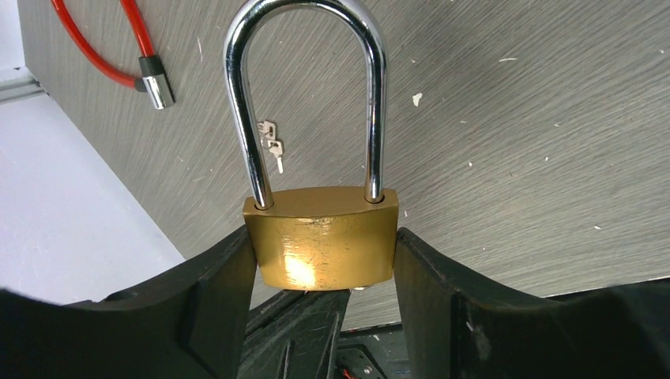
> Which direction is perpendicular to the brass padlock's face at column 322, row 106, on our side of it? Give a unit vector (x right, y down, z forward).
(-0.53, 0.47, -0.70)
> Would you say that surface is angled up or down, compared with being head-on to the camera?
down
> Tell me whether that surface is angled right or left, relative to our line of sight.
left
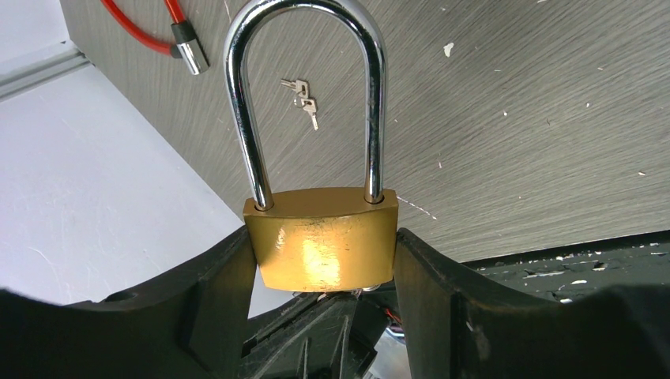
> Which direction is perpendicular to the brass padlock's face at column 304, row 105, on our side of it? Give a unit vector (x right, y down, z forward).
(-0.58, 0.60, -0.55)
